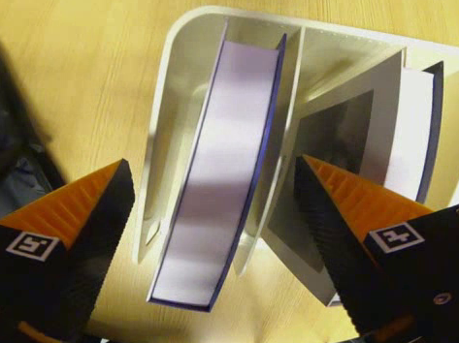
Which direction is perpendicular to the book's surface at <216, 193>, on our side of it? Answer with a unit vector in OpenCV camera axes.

x=0.02, y=0.13, z=-0.99

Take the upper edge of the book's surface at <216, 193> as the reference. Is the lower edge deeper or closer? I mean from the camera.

deeper

